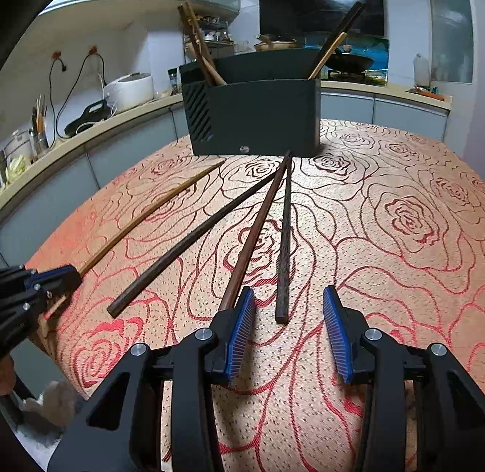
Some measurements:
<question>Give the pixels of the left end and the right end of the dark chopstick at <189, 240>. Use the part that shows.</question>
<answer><110, 314> and <276, 173></answer>
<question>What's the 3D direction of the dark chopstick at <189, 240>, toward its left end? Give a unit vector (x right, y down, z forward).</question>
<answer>(-0.61, 0.58, -0.54)</answer>
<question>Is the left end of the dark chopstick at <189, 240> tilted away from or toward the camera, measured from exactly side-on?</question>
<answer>Toward the camera.</answer>
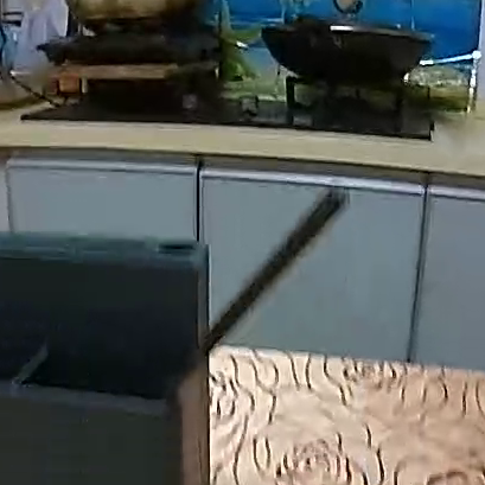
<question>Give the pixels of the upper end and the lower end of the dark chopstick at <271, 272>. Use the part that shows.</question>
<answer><343, 191> and <198, 353></answer>
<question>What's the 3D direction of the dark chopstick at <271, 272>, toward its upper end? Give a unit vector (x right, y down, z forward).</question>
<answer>(0.52, -0.64, -0.57)</answer>
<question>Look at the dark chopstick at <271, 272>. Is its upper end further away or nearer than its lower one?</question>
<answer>Nearer.</answer>
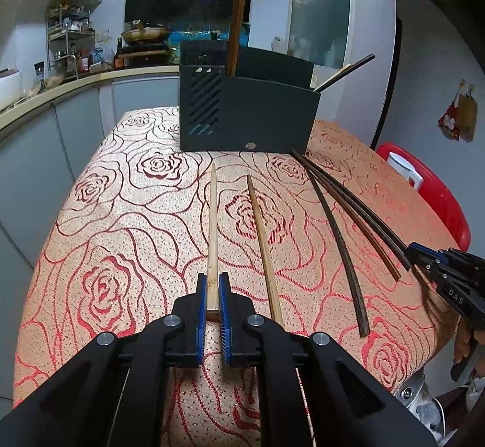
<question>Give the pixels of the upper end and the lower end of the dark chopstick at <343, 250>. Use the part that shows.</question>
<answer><306, 167> and <365, 336></answer>
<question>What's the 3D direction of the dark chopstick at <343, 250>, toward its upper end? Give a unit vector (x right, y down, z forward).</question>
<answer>(0.00, -0.68, 0.73)</answer>
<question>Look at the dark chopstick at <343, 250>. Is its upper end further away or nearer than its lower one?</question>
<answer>Further away.</answer>
